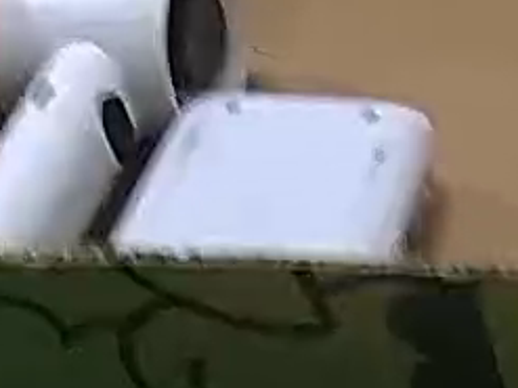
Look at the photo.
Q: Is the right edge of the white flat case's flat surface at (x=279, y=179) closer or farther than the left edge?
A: closer
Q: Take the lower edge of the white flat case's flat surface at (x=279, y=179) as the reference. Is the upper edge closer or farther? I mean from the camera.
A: farther
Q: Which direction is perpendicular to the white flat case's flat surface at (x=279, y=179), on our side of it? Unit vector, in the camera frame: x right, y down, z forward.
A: [-0.12, -0.74, -0.66]
